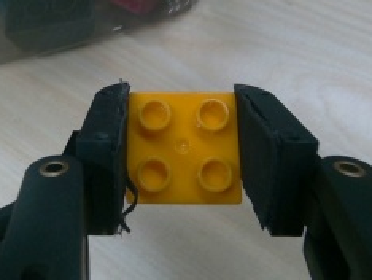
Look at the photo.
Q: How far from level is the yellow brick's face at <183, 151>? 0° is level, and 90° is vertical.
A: 14°
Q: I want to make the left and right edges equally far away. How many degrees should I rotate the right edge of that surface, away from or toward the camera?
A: turn it 1° toward the camera
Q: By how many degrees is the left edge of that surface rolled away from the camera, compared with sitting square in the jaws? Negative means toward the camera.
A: 4
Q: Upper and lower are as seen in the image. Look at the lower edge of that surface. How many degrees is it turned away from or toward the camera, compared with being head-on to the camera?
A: 1° toward
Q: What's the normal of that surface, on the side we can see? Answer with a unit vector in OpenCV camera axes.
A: [0.03, -0.05, -1.00]
